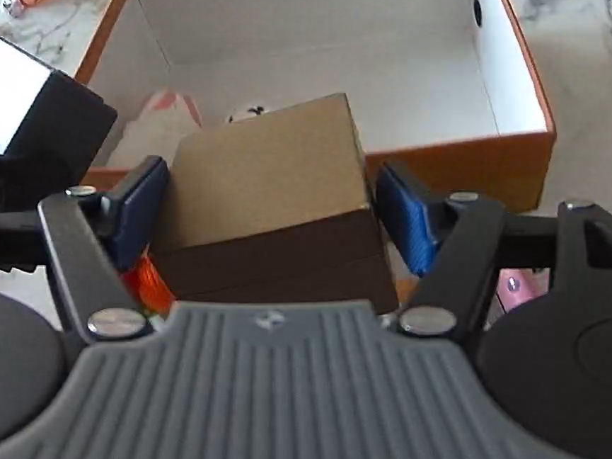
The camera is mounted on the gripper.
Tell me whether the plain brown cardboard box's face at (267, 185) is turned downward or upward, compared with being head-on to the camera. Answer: up
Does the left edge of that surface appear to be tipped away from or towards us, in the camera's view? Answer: away
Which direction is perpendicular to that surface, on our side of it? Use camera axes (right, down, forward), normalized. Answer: (-0.25, -0.64, -0.73)
